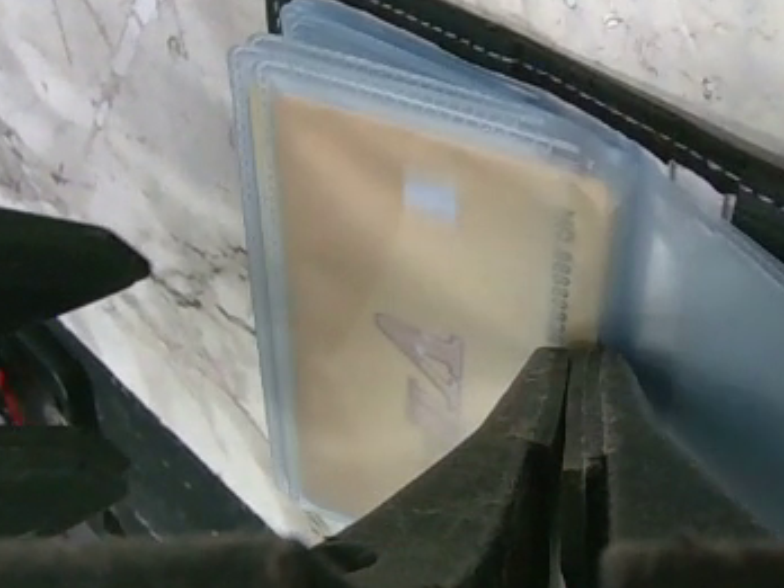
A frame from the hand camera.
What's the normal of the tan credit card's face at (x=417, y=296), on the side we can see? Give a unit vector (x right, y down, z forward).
[-0.61, 0.46, -0.65]
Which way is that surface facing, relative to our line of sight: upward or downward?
down
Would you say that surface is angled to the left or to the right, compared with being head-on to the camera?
left
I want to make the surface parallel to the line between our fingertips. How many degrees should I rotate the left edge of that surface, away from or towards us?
turn it towards us by 27°
